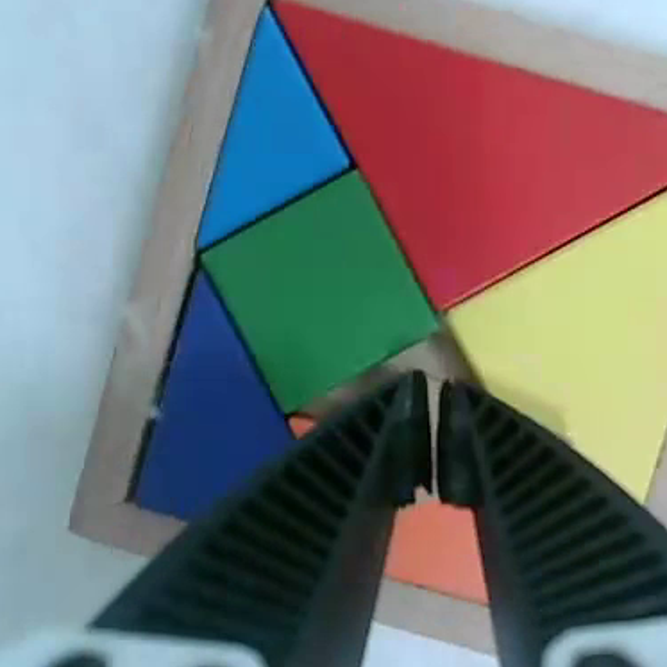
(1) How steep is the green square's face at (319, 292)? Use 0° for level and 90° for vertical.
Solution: 2°.
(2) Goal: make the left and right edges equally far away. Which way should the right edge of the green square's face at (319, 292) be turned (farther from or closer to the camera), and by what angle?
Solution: Turn it 12° farther from the camera.
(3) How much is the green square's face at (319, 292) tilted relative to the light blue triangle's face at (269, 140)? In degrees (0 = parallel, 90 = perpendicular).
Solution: 1°.
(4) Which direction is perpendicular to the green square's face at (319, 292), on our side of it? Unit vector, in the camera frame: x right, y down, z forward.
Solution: [-0.18, 0.08, -0.98]
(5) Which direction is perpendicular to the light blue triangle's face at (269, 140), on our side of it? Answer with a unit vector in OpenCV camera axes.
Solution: [-0.20, 0.06, -0.98]
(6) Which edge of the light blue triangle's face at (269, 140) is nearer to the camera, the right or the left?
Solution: The right edge.
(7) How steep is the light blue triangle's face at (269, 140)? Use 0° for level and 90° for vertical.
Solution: 2°.
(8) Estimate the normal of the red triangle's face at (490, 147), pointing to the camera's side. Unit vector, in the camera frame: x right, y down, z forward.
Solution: [-0.14, 0.05, -0.99]
